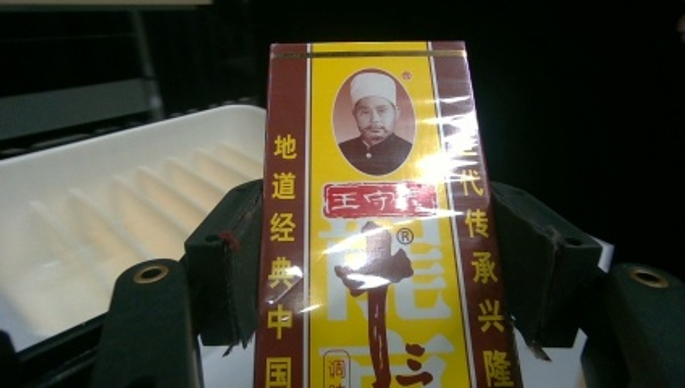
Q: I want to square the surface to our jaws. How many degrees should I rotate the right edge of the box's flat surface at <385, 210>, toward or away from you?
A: Turn it 3° toward me.
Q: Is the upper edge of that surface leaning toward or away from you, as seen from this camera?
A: Away.
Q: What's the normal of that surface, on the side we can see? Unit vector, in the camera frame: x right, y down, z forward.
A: [0.04, -0.32, -0.95]
